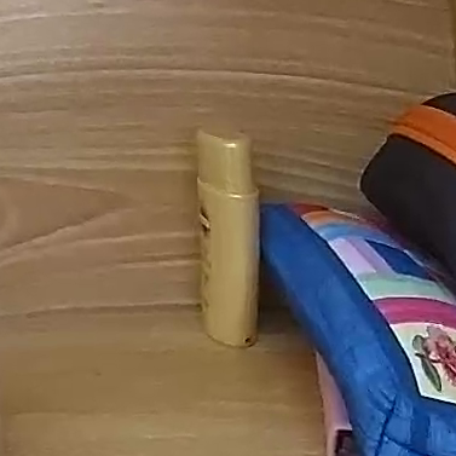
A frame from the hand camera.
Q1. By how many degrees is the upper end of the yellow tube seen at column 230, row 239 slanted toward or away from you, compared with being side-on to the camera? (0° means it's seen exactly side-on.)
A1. Toward by 19 degrees

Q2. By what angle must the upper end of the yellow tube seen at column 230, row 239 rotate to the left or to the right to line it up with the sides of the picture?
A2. Turn it right by 1 degree

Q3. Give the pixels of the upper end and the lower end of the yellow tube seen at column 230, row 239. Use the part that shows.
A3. column 224, row 131 and column 229, row 347

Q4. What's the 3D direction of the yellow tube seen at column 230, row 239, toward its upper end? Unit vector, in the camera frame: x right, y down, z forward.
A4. x=0.03, y=-0.95, z=-0.31

